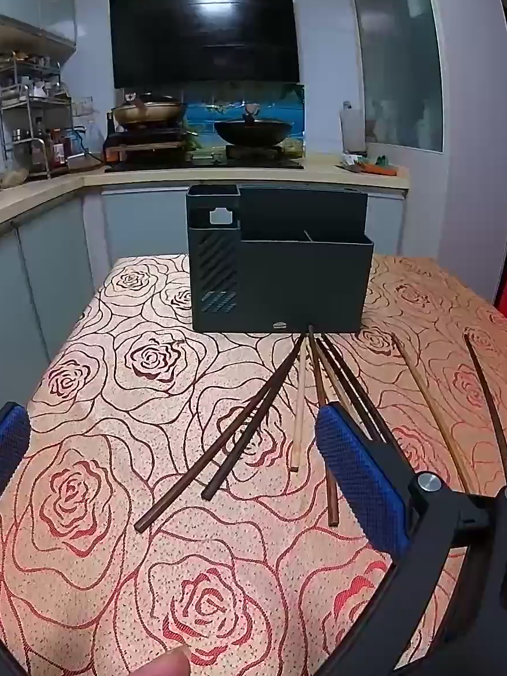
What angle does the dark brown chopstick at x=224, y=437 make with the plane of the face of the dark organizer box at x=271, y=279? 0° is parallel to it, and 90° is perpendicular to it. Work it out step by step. Ends: upper x=305, y=337; lower x=135, y=529
Axis, lower to upper (right, down, forward): x=0.47, y=-0.47, z=0.75
Other normal: x=0.04, y=0.56, z=-0.83
Result: 59 degrees
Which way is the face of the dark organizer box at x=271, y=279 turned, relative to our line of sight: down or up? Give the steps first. Normal (right, down, forward): x=0.04, y=0.56, z=-0.83
Result: Down
